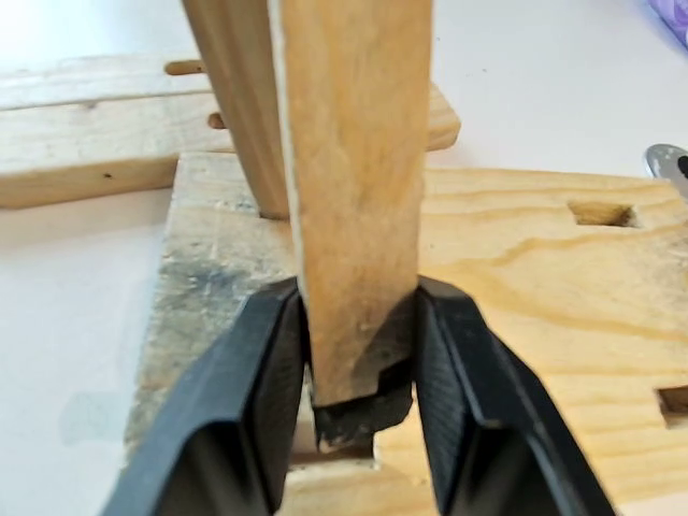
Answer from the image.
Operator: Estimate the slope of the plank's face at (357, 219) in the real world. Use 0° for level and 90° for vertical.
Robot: 43°.
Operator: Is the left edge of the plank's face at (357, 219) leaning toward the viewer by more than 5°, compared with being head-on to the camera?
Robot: Yes.
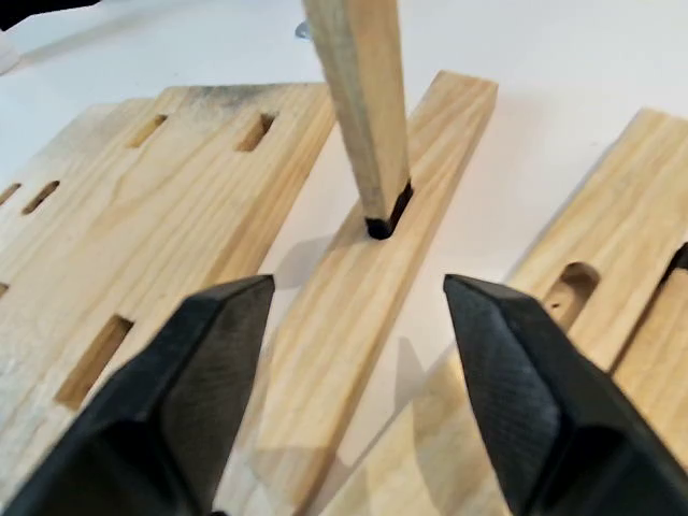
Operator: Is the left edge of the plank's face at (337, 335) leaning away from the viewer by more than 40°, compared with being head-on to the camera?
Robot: No.
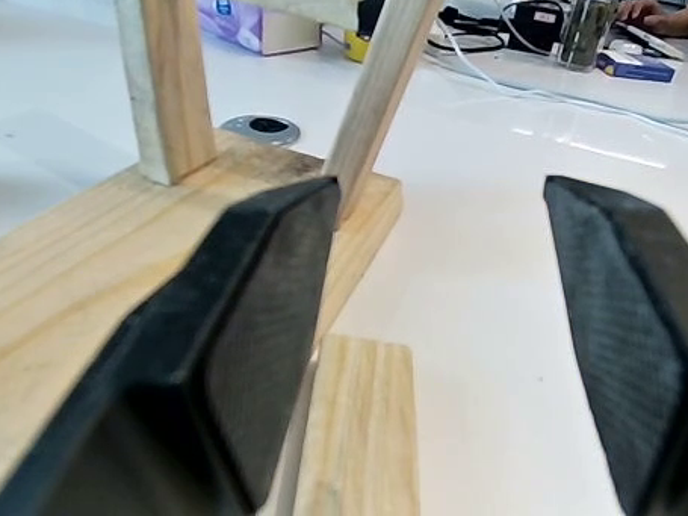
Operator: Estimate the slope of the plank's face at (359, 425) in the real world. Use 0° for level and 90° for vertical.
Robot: 1°.
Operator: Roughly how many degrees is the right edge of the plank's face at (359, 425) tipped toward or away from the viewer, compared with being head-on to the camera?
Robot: Away by 4°.
